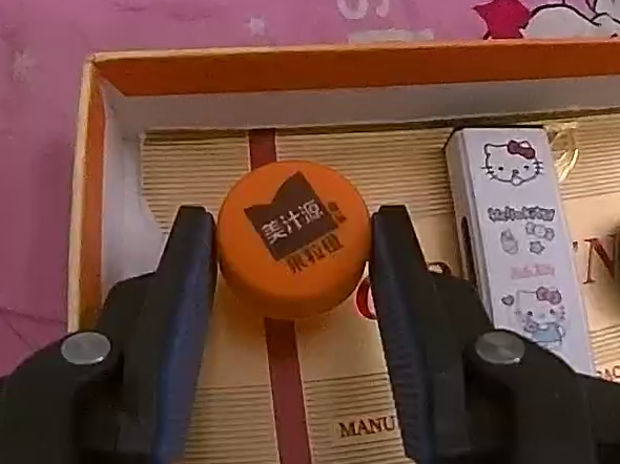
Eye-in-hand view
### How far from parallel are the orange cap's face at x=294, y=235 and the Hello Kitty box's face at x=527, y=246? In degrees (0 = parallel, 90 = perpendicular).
11 degrees

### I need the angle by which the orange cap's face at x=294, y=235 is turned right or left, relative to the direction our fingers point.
Left by 2 degrees

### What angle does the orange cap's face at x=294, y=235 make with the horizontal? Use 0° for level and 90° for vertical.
8 degrees

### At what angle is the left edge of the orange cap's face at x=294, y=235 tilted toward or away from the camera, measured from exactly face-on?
0 degrees

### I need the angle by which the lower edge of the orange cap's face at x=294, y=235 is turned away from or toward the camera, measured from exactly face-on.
Toward the camera by 14 degrees

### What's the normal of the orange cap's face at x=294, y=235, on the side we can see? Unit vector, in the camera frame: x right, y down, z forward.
[0.02, -0.24, -0.97]

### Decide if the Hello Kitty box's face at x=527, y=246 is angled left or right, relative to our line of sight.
Right

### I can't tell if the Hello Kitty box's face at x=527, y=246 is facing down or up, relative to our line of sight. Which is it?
Up

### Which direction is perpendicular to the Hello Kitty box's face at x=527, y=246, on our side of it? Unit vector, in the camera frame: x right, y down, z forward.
[0.15, -0.38, -0.91]

